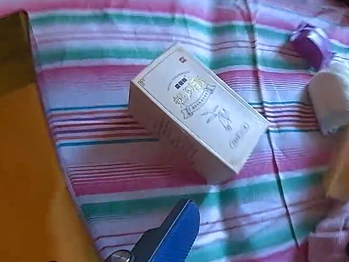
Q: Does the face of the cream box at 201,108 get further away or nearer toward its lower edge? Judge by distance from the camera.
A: nearer
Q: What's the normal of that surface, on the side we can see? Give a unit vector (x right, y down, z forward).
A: x=0.15, y=-0.33, z=-0.93
